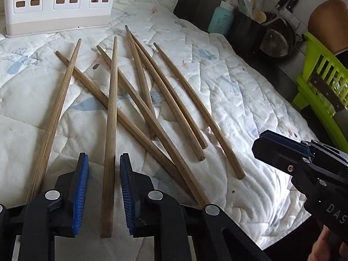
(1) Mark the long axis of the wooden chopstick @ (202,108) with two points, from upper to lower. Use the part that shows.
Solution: (153,43) and (242,178)
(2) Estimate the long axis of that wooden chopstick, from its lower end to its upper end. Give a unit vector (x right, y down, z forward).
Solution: x=-0.39, y=-0.77, z=0.51
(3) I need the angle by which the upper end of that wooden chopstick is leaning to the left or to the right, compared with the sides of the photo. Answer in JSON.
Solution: {"direction": "left", "degrees": 33}
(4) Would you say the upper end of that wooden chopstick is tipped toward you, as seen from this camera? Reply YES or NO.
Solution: NO
